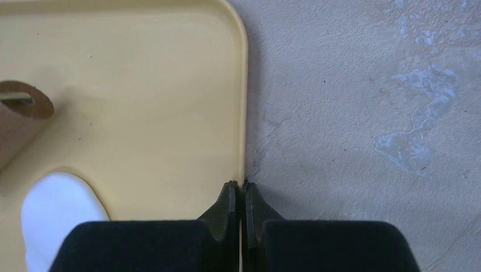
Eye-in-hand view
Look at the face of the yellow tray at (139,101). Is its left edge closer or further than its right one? further
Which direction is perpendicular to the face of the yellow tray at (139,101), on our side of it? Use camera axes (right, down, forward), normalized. x=-0.21, y=0.09, z=-0.97
